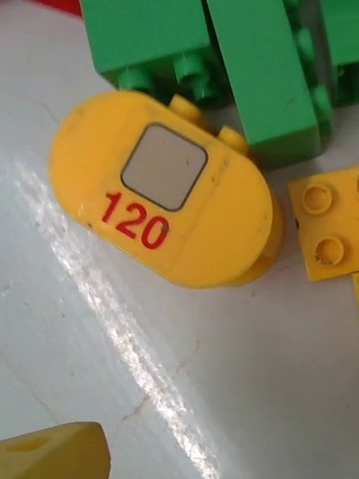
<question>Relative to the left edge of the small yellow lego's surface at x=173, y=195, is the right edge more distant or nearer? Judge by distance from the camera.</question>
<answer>Nearer</answer>
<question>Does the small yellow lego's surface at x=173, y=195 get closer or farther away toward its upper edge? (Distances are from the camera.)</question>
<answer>Farther away</answer>
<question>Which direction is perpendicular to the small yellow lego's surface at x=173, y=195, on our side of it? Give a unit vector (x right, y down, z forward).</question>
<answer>[-0.31, -0.09, -0.95]</answer>
